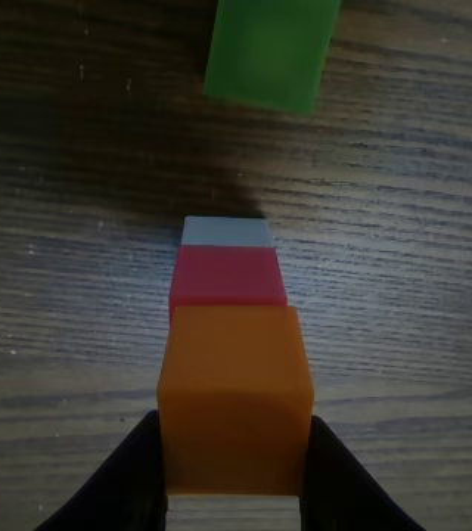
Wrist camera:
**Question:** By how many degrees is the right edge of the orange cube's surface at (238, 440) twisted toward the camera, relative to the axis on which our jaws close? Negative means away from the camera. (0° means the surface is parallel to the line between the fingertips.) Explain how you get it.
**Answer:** Normal (right, down, forward): x=0.00, y=0.34, z=-0.94
Line between the fingertips: x=1.00, y=0.01, z=-0.05
Result: -3

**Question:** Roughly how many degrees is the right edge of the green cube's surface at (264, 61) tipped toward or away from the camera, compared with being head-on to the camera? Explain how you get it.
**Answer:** Normal (right, down, forward): x=-0.08, y=0.42, z=-0.91
Result: toward the camera by 1°

